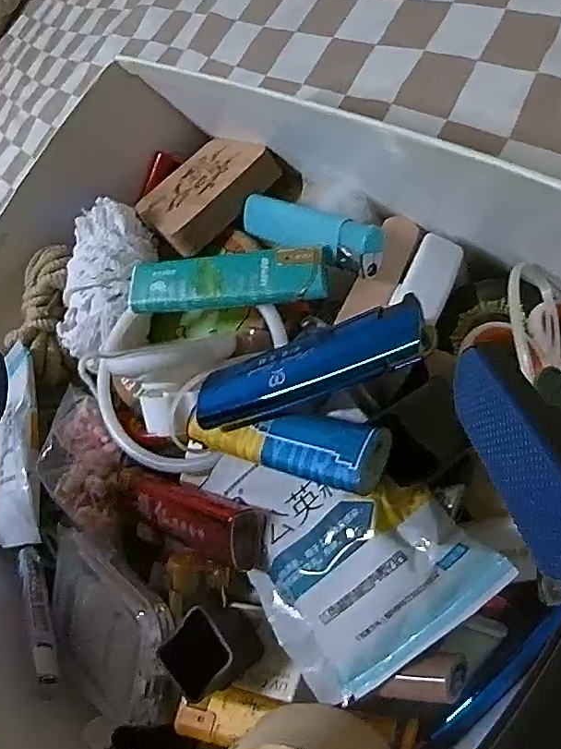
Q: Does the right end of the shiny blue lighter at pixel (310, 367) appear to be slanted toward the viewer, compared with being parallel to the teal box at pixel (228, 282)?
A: yes
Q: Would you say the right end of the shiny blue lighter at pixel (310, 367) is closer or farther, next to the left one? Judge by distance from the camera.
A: closer
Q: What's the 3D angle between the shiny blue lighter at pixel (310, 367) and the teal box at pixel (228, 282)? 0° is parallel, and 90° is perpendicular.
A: 22°
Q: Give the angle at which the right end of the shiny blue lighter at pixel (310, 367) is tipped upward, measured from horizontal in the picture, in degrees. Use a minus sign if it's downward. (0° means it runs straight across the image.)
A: 21
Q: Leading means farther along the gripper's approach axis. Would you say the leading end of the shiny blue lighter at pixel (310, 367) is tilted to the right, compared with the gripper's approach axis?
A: no
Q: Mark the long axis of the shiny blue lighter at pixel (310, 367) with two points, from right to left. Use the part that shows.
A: (425, 319) and (192, 409)
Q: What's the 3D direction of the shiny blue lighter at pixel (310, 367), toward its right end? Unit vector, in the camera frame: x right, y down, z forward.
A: x=0.79, y=-0.30, z=-0.53
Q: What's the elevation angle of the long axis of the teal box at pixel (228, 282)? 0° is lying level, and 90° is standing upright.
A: 16°
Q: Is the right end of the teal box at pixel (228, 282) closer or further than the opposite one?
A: closer
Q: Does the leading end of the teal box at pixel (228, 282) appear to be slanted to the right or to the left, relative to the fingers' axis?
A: left
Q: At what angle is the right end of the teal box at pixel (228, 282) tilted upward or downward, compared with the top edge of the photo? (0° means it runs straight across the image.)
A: 6° up
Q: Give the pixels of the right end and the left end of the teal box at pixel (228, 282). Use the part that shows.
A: (327, 271) and (128, 291)
